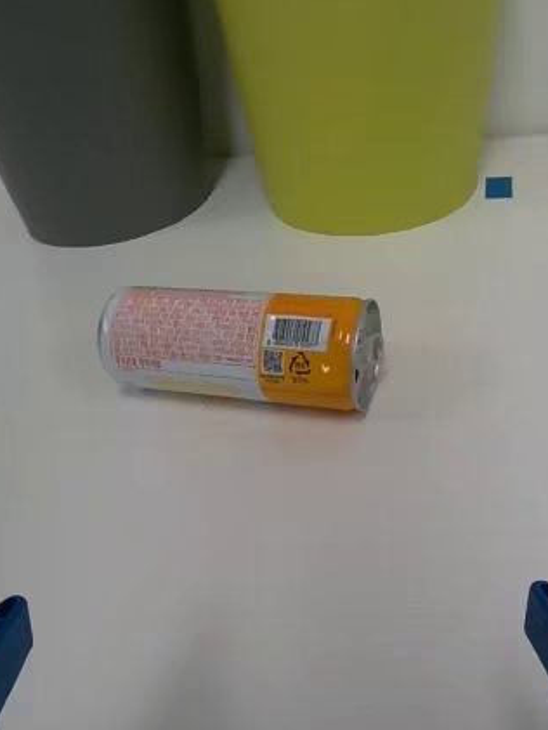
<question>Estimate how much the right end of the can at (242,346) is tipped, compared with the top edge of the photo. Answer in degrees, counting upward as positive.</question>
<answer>-5</answer>
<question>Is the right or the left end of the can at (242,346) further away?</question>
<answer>left</answer>
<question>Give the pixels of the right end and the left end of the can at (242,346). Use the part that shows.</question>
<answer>(382,358) and (99,335)</answer>
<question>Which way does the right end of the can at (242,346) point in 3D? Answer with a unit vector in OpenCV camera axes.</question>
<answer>[0.93, 0.09, -0.35]</answer>
